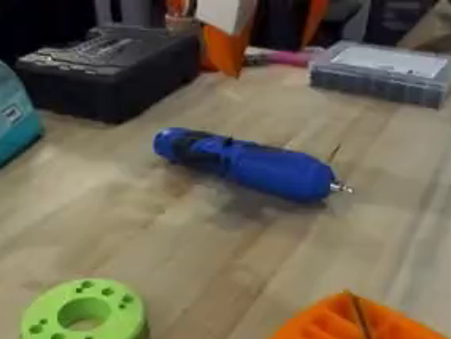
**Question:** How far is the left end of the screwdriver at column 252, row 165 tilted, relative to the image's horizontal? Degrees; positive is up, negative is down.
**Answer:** 15

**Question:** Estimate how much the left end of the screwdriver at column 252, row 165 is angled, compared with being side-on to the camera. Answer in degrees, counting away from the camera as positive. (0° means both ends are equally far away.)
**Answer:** 29

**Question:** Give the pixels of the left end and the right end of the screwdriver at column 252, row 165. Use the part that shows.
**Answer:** column 154, row 138 and column 351, row 192

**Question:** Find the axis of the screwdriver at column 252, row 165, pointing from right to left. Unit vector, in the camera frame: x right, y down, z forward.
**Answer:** (-0.83, -0.23, 0.51)

